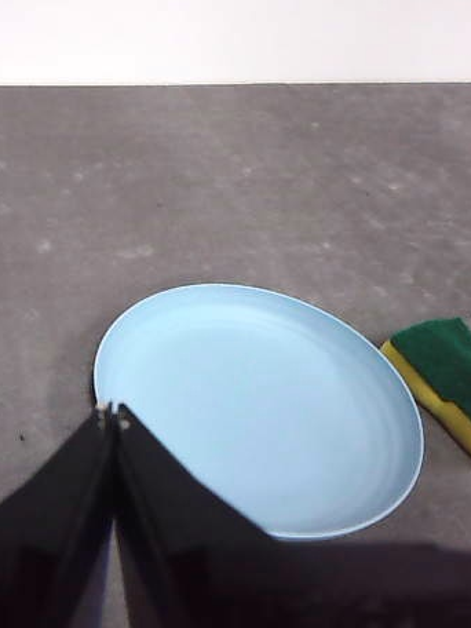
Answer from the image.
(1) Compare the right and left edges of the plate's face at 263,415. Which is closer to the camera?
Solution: Left
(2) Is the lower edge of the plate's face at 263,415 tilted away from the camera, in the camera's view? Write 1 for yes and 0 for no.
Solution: 0
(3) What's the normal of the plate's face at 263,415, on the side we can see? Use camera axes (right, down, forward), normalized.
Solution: (0.21, -0.74, -0.64)
